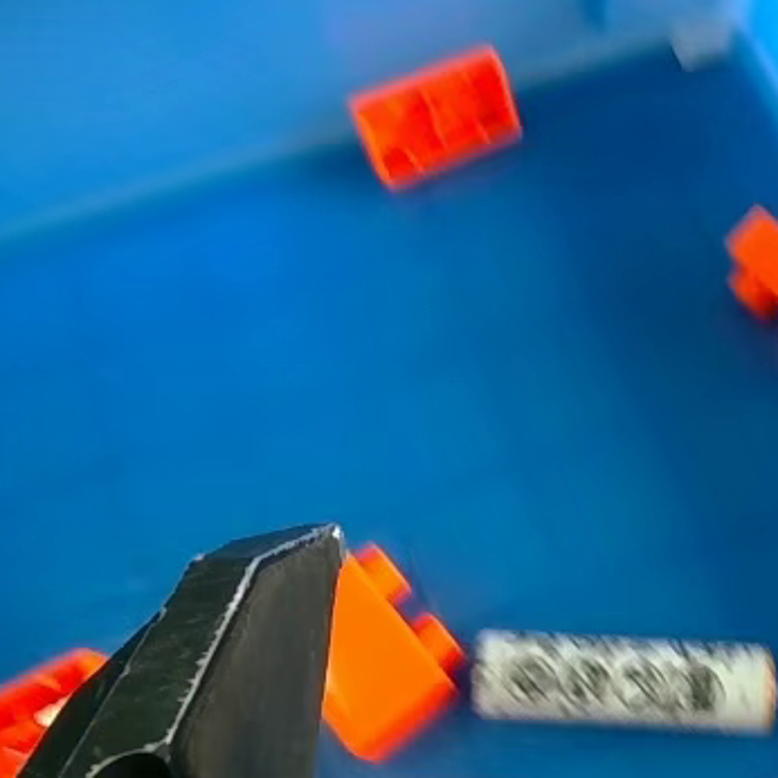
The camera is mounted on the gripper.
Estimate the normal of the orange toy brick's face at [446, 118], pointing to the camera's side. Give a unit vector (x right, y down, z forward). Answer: (0.25, 0.42, -0.87)
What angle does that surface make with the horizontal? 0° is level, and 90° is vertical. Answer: 61°
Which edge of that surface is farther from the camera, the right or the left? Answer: Right
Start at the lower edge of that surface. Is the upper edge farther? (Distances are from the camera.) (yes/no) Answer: No
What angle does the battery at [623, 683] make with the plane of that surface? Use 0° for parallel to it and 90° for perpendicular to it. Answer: 27°
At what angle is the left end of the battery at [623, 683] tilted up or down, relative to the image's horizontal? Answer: 3° up
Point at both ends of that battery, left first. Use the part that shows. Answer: [473, 674] and [777, 692]
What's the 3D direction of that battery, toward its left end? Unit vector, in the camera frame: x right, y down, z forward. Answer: (-0.98, -0.03, 0.22)
